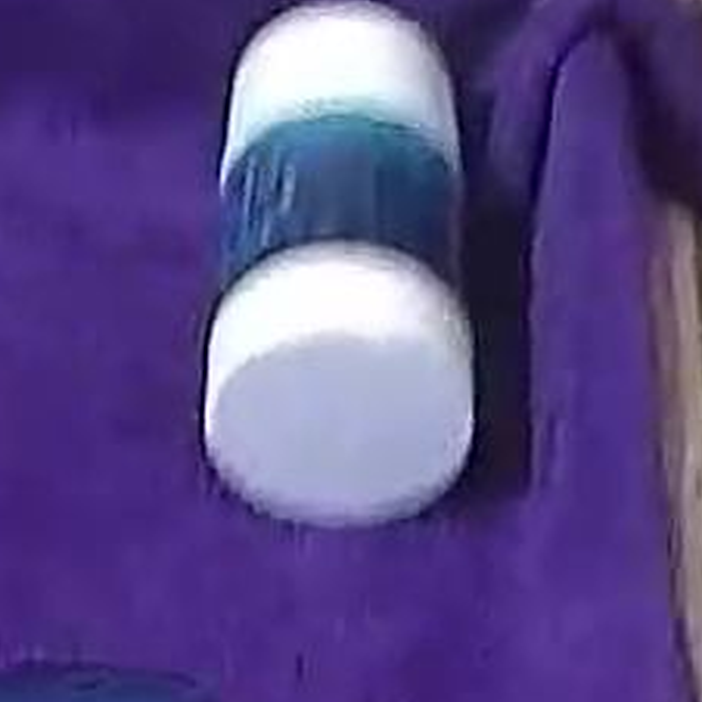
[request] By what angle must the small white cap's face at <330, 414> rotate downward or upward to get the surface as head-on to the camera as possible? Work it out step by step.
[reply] Normal (right, down, forward): (-0.04, 0.64, -0.77)
Result: turn it 41° up
